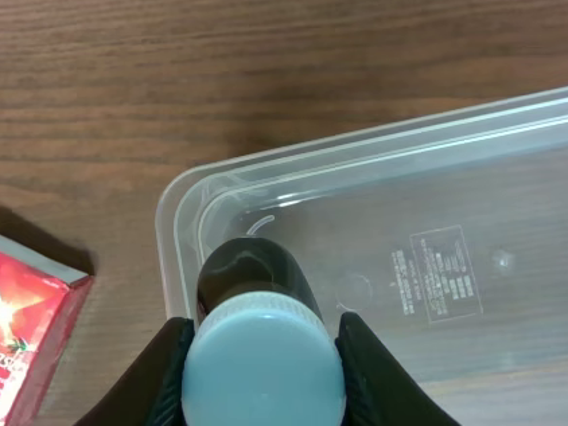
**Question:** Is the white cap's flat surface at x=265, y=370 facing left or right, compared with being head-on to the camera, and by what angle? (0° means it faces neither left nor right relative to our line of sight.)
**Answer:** 1° right.

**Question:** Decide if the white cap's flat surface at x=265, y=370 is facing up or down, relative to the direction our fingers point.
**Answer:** Up.

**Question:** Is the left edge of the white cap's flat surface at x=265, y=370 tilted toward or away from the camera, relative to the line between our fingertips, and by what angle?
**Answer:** 1° away from the camera.

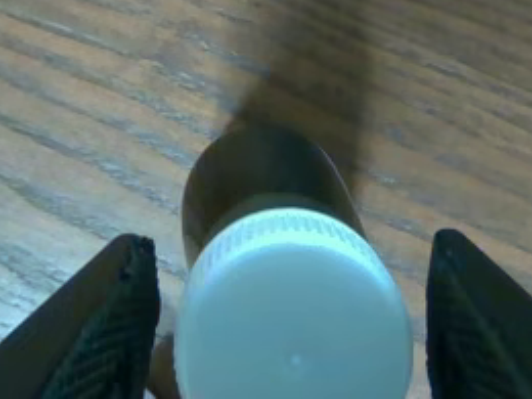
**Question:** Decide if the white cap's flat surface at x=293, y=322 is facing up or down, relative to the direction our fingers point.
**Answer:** Up.

